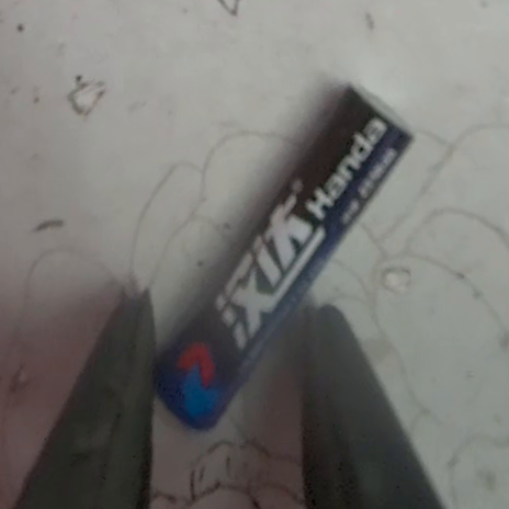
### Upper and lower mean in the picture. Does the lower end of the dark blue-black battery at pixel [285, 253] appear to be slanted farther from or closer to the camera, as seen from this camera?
Farther

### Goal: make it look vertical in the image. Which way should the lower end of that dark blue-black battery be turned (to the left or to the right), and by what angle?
Turn it 35 degrees right

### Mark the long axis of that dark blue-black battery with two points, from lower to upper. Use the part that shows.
[173, 412] and [385, 111]

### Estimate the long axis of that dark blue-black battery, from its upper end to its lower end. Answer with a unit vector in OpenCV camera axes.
x=-0.60, y=0.73, z=0.32

